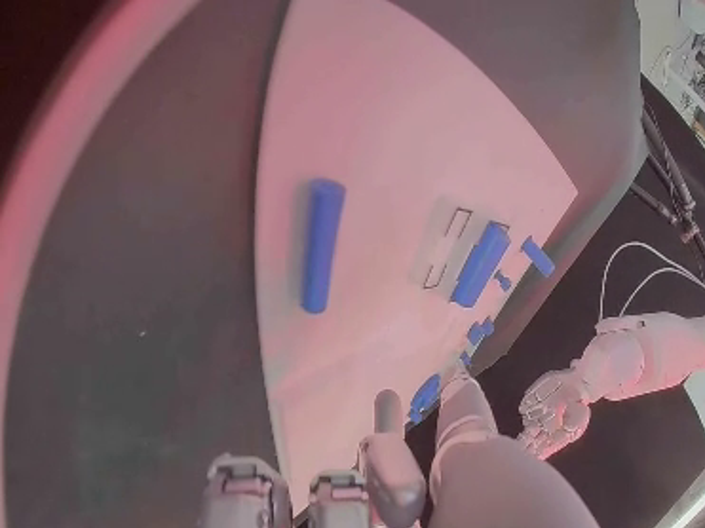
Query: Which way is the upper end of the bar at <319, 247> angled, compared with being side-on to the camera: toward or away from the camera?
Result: Toward
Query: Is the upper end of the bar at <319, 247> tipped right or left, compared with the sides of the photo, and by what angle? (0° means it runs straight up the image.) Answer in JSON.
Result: {"direction": "right", "degrees": 6}
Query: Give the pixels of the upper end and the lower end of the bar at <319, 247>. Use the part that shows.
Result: <328, 179> and <314, 314>
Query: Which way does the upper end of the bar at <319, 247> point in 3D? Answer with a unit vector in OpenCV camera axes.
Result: x=0.16, y=-0.88, z=-0.45
